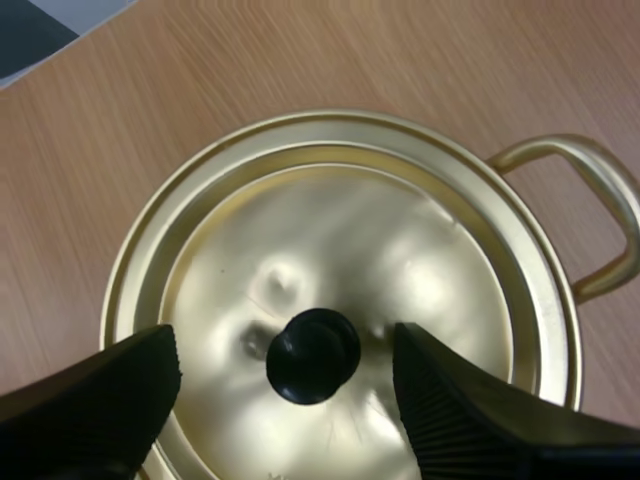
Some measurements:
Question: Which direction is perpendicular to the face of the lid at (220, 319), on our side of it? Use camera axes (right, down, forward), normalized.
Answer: x=-0.19, y=-0.05, z=-0.98

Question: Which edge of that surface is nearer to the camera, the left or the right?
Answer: the right edge

